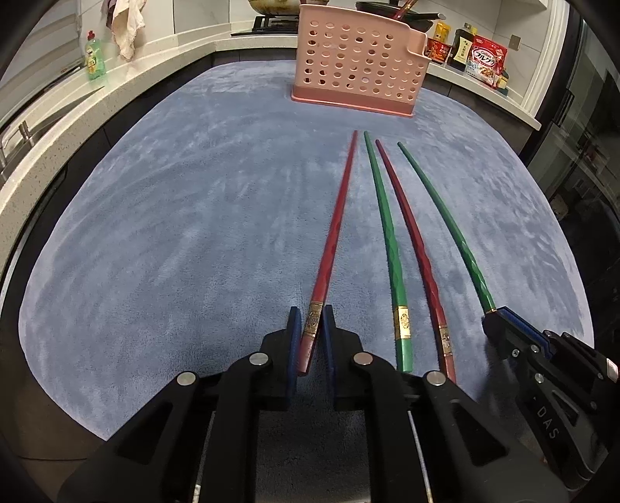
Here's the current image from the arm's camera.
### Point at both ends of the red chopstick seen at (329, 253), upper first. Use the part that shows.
(355, 130) and (299, 374)

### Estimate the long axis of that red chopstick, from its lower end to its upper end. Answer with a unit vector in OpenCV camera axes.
(0.23, -0.81, 0.55)

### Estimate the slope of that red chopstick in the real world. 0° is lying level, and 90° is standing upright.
0 degrees.

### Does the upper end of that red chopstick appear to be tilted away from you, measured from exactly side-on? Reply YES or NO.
YES

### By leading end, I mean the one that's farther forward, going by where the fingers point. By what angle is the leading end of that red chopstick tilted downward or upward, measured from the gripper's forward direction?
Up by 41 degrees.

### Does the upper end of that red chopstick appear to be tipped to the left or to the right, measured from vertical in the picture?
Right.

